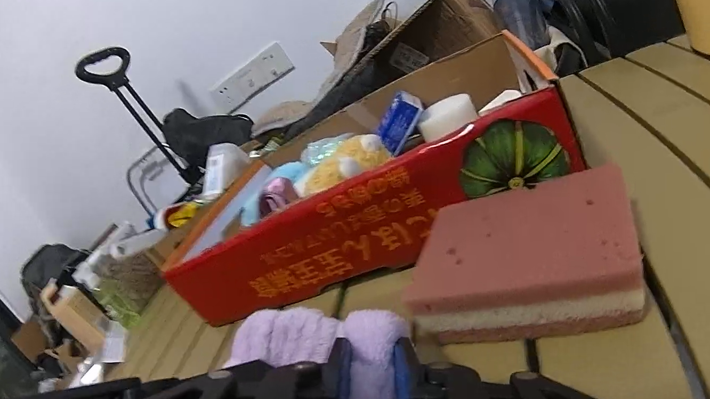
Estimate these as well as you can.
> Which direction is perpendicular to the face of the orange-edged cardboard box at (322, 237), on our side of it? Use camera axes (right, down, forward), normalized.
x=-0.21, y=0.56, z=-0.80
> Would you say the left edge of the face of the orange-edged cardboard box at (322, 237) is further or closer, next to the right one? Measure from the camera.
further
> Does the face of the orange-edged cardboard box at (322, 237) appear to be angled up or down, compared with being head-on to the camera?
down
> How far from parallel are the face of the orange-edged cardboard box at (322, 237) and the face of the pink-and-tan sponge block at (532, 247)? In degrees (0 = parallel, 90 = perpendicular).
89°
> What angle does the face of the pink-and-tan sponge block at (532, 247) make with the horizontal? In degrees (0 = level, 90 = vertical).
3°
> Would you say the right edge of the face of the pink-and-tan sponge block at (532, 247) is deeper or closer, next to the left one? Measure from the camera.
closer
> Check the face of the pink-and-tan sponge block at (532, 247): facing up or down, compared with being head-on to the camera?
up
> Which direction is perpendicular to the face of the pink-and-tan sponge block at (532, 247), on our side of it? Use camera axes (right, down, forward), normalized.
x=-0.53, y=-0.76, z=-0.37
